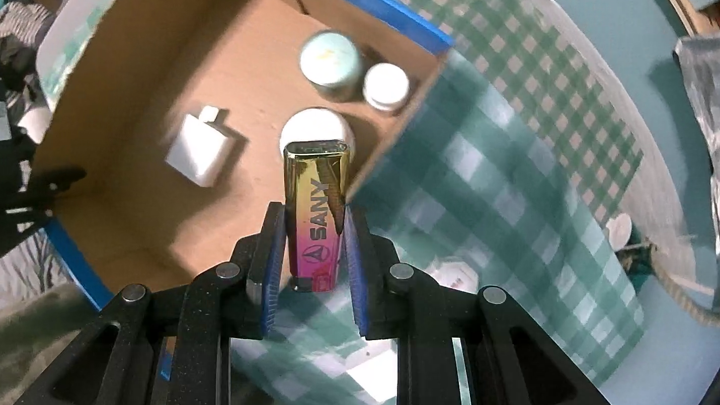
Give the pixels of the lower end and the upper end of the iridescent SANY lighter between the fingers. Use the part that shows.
<311, 291> and <319, 139>
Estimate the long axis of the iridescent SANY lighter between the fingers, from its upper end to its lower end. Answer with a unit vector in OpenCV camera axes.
x=-0.09, y=0.91, z=0.41
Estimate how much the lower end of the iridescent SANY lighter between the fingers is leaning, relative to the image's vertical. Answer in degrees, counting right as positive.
-3
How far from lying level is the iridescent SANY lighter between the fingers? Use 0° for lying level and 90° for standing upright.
16°
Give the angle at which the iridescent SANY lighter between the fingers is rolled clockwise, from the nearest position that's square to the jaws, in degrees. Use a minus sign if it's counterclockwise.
2
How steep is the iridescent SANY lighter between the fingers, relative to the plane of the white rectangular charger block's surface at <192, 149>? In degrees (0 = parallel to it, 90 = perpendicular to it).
14°
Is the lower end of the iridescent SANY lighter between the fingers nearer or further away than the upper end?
further away
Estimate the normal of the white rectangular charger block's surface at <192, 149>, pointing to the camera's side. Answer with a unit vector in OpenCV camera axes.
x=0.04, y=0.17, z=-0.98
